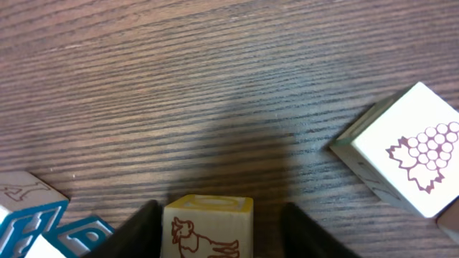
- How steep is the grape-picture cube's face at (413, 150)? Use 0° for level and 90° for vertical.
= 3 deg.
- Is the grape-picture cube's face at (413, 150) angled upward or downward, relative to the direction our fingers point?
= Up.
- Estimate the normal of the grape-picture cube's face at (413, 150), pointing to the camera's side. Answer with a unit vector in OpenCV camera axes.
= [-0.19, -0.11, -0.98]
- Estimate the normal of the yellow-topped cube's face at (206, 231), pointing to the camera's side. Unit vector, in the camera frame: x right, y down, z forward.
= [-0.05, -0.13, -0.99]
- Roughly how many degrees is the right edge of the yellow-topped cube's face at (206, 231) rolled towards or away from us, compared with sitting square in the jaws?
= 3 deg towards.
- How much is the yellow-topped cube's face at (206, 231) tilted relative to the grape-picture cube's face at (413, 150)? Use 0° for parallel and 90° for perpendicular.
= 8 deg.
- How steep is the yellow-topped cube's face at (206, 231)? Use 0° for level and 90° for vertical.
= 6 deg.
